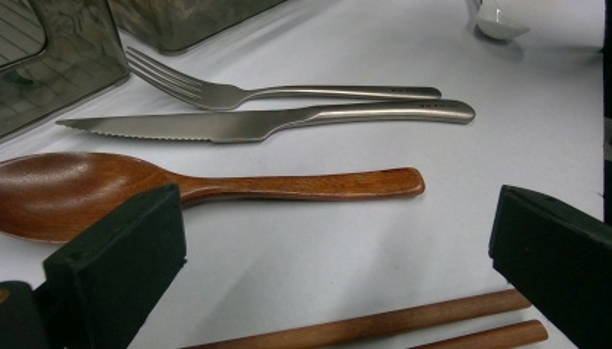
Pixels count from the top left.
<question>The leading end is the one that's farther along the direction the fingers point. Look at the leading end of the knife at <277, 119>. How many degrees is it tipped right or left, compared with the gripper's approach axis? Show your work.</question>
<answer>Ends: right <474, 106>; left <58, 135>
Axis, left to right (right, down, forward): x=0.96, y=-0.12, z=0.26
Fingers: x=0.01, y=-0.32, z=0.95
Result: 73 degrees right.</answer>
